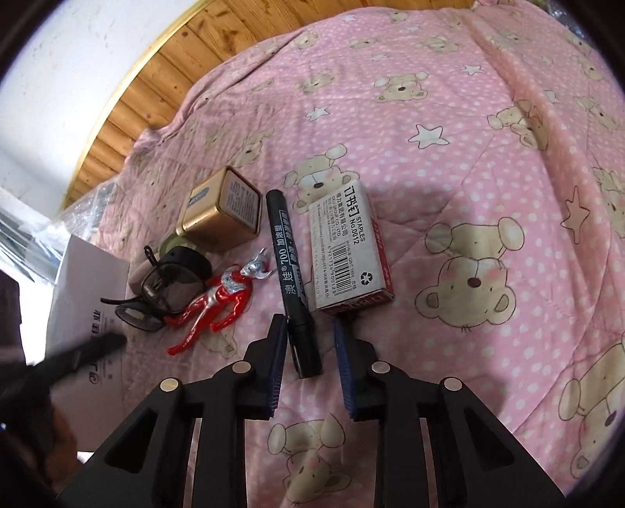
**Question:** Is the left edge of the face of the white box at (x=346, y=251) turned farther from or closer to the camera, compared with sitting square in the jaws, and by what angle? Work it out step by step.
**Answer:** Normal (right, down, forward): x=-0.55, y=-0.37, z=-0.75
Line between the fingertips: x=1.00, y=0.00, z=0.02
Result: farther by 34°

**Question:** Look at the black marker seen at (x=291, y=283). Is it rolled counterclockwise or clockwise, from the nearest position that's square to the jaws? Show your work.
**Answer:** Ends: upper (x=273, y=189); lower (x=311, y=377)
Axis, lower to upper (right, down, forward): x=-0.22, y=-0.83, z=0.51
Fingers: x=-0.01, y=-0.24, z=0.97
Result: CCW

